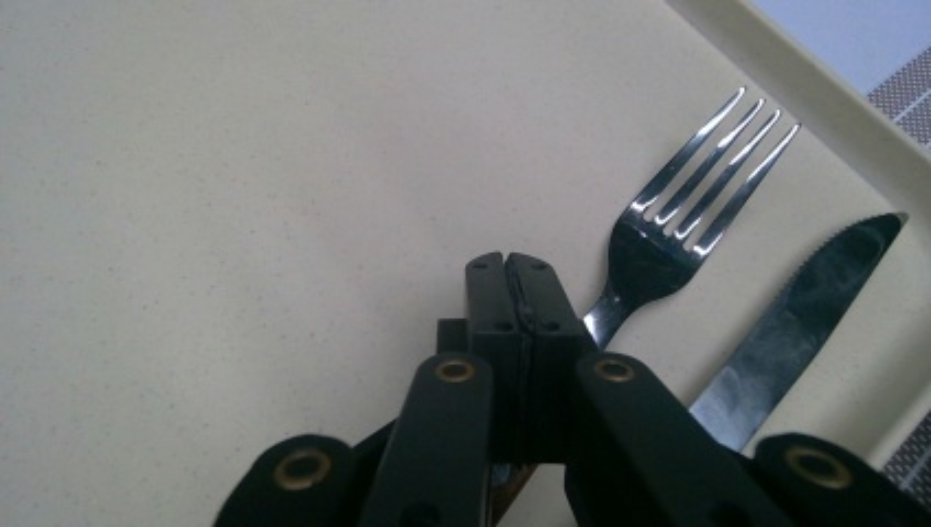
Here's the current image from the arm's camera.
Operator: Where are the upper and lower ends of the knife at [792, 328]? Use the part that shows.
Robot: [884, 206] and [712, 437]
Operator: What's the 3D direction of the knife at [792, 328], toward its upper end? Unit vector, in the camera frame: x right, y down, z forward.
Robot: [0.73, -0.58, 0.37]
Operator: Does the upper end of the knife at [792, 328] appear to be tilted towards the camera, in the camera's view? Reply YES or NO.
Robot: NO
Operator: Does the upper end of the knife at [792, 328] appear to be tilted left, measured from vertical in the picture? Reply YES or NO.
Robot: NO
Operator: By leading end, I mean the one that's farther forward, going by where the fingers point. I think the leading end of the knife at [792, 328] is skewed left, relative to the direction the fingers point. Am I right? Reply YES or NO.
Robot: NO
